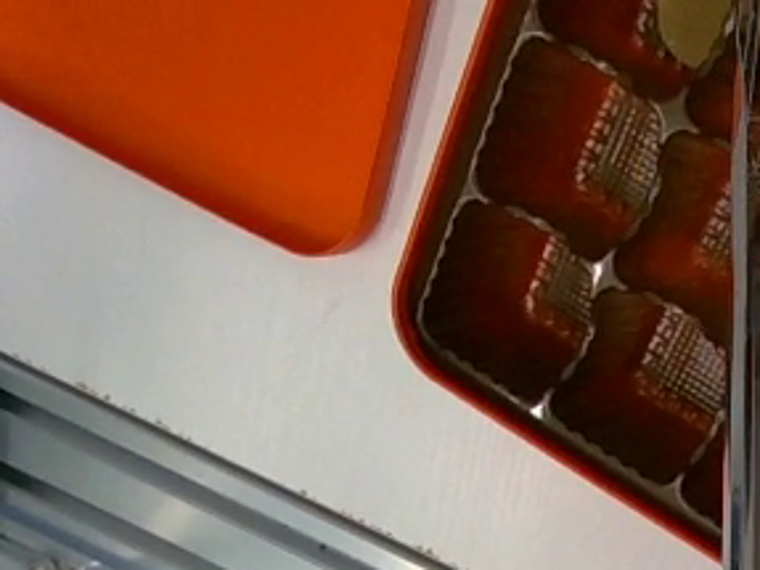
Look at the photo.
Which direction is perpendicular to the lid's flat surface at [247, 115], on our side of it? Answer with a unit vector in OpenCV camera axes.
(-0.57, 0.10, -0.81)
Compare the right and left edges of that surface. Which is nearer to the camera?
right
